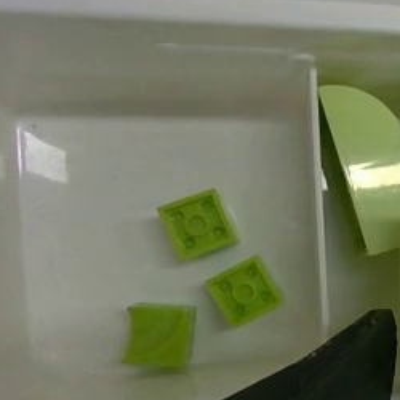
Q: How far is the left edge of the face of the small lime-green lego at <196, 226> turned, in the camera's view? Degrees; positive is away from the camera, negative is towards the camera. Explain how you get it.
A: Normal (right, down, forward): x=0.01, y=0.00, z=-1.00
Result: 0
